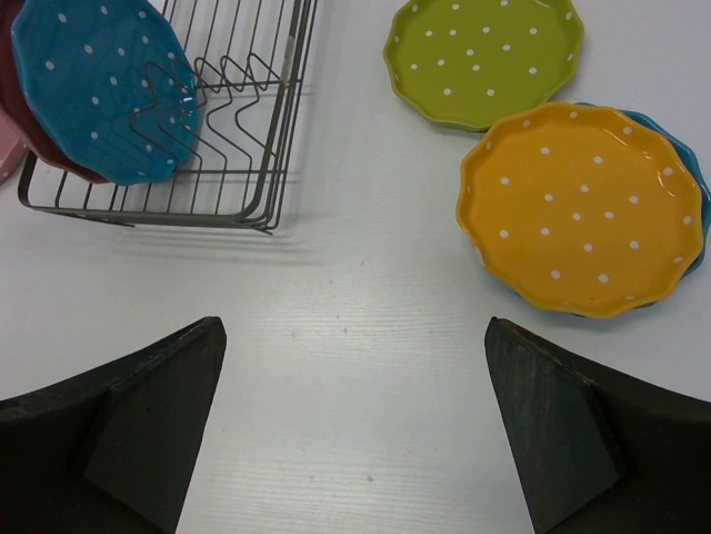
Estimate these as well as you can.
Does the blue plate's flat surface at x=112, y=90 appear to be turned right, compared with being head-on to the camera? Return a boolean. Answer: true
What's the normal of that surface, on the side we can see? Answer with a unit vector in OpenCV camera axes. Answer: x=0.89, y=0.06, z=-0.45
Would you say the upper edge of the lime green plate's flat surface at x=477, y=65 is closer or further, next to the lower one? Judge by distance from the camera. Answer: further
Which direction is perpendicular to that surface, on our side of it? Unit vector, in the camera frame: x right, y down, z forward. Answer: x=-0.23, y=-0.25, z=-0.94
